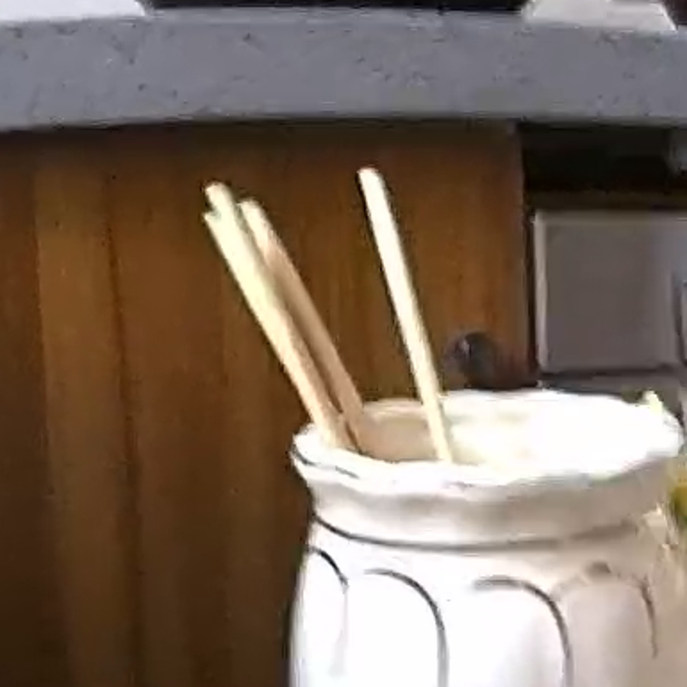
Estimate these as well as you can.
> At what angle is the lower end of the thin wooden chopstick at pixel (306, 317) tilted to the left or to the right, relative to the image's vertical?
27° right
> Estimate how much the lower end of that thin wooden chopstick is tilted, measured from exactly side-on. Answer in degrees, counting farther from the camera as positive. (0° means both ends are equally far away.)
0
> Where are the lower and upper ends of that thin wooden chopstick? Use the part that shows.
(366, 436) and (245, 198)
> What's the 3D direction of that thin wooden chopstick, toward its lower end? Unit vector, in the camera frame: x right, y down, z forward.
x=0.45, y=0.89, z=0.04
